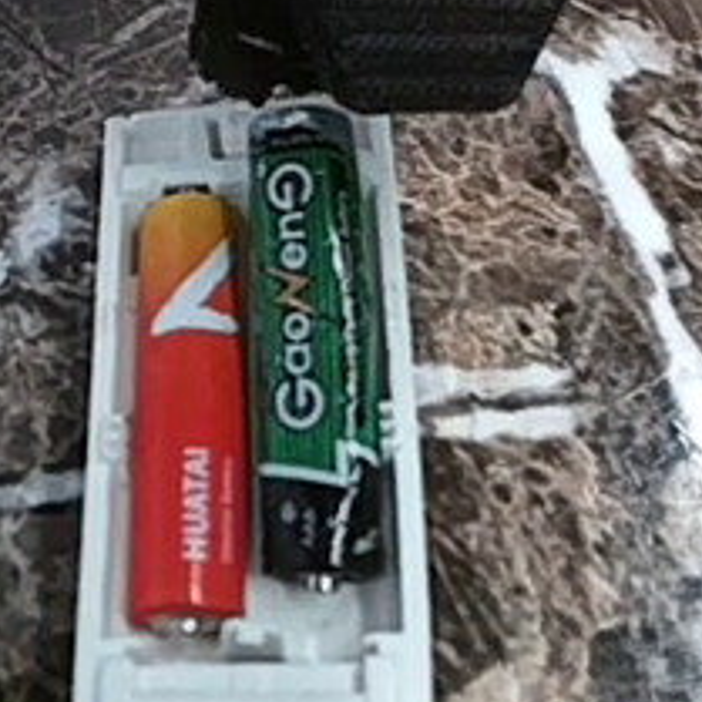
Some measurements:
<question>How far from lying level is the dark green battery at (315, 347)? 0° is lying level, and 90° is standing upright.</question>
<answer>15 deg.</answer>
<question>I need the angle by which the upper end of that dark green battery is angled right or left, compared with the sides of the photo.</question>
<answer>Left by 2 deg.</answer>
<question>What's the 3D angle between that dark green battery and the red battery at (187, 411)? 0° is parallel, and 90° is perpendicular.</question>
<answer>13 deg.</answer>
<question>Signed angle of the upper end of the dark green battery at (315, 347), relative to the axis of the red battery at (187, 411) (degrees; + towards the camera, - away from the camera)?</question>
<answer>13</answer>
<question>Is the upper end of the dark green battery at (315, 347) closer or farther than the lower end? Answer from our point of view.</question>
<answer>Farther.</answer>
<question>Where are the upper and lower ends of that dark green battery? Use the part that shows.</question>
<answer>(304, 108) and (321, 586)</answer>
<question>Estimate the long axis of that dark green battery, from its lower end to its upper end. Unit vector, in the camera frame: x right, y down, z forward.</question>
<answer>x=-0.03, y=-0.96, z=0.27</answer>
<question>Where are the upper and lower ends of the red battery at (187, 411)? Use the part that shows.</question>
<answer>(182, 189) and (191, 633)</answer>
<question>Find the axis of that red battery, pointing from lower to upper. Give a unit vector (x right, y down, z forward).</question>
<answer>x=-0.07, y=-0.87, z=0.48</answer>
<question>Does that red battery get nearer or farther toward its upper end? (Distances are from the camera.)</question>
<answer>Farther.</answer>
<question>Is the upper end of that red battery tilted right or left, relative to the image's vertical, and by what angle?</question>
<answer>Left by 1 deg.</answer>
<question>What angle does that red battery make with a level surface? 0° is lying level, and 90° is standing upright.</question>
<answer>2 deg.</answer>
